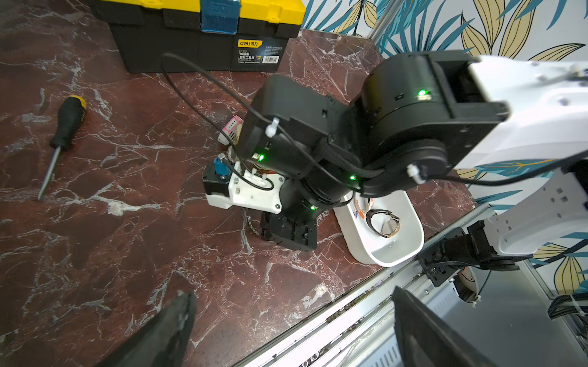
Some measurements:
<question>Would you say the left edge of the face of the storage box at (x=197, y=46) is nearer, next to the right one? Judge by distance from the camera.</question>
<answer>yes</answer>
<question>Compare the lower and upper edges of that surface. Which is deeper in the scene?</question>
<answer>lower</answer>
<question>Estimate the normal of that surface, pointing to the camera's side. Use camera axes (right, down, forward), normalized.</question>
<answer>x=0.37, y=0.92, z=-0.14</answer>
